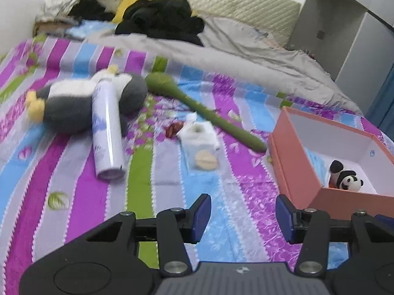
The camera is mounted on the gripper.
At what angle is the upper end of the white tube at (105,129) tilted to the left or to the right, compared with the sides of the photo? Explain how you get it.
Ends: upper (104,79); lower (111,180)
Result: to the left by 4 degrees
